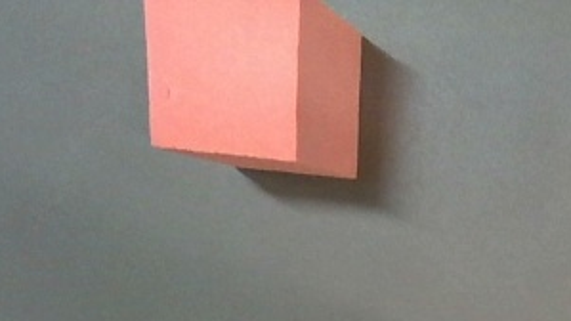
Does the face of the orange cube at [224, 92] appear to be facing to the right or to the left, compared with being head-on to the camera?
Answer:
To the left
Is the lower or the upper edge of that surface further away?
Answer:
The upper edge
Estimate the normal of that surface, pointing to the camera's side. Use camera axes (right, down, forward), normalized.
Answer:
(-0.45, -0.11, -0.89)
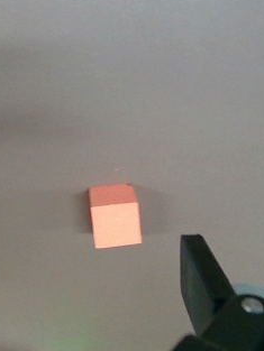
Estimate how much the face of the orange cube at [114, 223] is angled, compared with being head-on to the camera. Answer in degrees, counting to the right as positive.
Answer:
6
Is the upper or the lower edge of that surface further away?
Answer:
The lower edge
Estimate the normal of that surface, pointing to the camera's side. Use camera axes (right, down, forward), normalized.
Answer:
(0.13, 0.38, -0.91)
